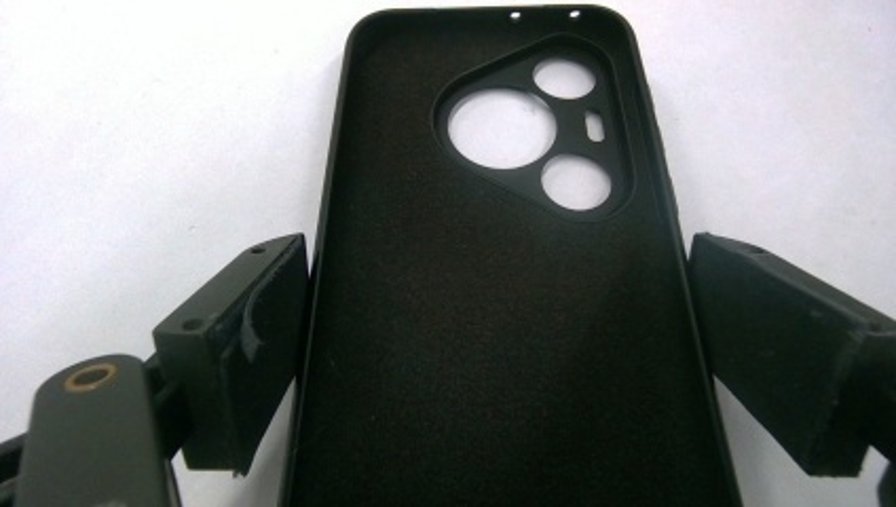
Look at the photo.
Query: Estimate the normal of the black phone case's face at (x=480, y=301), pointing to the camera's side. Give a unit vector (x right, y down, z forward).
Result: x=-0.04, y=-0.41, z=-0.91
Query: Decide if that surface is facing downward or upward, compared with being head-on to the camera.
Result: Up.
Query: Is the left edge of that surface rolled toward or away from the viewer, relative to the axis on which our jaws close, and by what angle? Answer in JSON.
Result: {"direction": "away", "degrees": 2}
